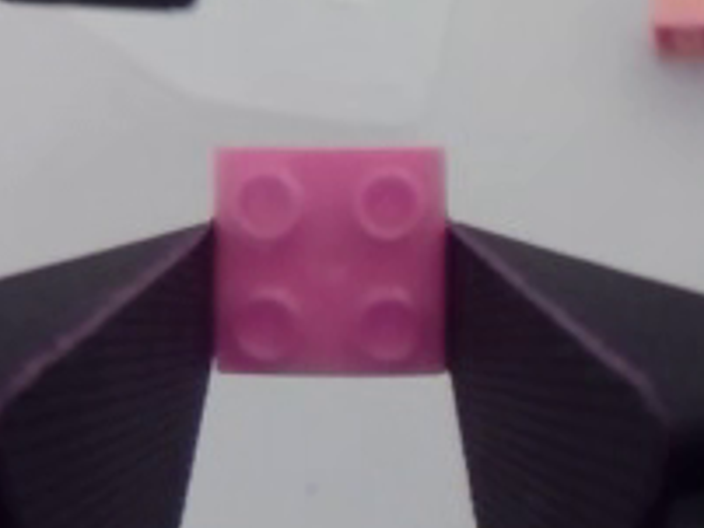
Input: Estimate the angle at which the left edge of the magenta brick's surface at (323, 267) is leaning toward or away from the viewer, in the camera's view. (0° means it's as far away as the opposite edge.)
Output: away by 2°
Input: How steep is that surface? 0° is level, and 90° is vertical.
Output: 30°
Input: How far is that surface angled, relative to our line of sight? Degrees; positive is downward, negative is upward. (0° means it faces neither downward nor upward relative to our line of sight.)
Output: 3
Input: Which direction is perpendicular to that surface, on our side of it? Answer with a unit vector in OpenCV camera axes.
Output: [0.00, 0.05, -1.00]
